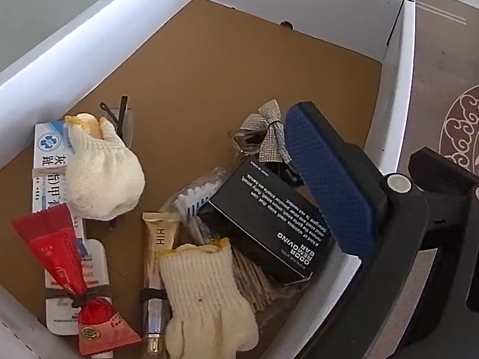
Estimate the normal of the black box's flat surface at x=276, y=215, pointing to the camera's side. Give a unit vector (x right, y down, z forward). (0.16, -0.38, -0.91)
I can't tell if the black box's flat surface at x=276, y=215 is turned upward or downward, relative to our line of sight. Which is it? up
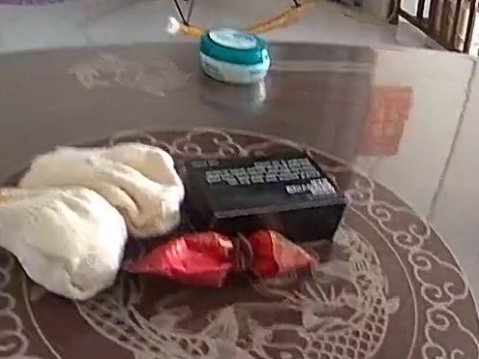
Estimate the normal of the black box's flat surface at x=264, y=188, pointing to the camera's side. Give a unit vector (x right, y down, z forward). (0.19, -0.81, -0.55)
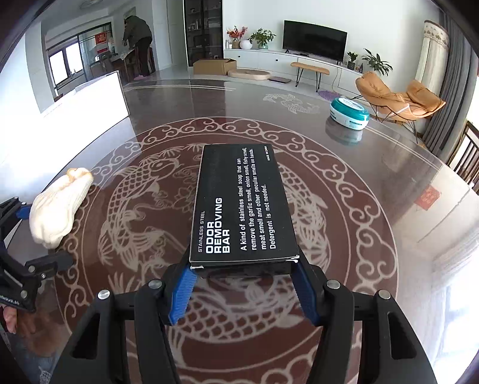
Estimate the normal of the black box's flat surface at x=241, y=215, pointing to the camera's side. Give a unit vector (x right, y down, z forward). (0.00, -0.66, -0.75)
